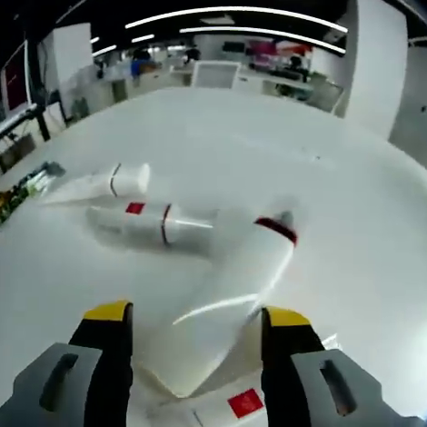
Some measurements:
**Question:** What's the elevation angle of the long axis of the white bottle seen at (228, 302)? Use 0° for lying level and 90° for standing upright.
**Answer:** 1 degree

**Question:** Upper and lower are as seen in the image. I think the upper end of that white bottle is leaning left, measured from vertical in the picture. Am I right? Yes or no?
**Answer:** no

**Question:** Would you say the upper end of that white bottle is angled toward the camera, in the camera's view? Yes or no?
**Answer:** no

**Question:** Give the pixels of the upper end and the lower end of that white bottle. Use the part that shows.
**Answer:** (285, 210) and (159, 383)

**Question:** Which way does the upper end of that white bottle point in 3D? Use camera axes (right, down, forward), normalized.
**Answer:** (0.56, -0.58, 0.59)

